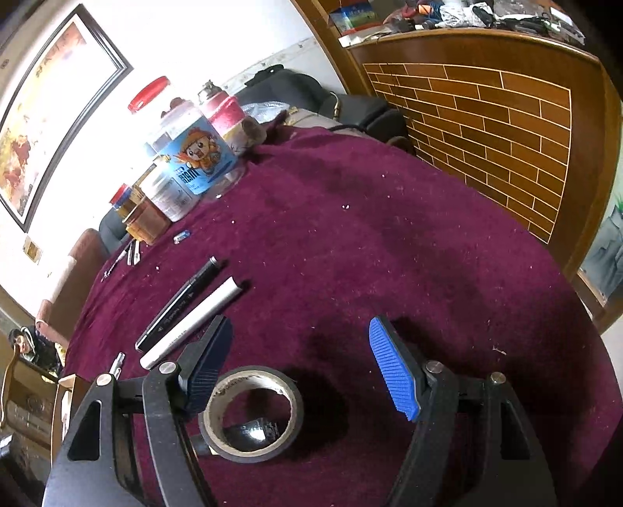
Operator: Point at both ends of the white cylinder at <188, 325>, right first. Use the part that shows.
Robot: <237, 283> and <142, 366>
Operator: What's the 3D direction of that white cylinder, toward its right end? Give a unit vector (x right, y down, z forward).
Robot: [0.77, -0.63, 0.06]
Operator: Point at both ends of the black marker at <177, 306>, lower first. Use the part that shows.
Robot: <138, 351> and <217, 261>
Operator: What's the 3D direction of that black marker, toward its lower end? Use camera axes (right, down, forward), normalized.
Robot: [-0.68, 0.71, -0.18]
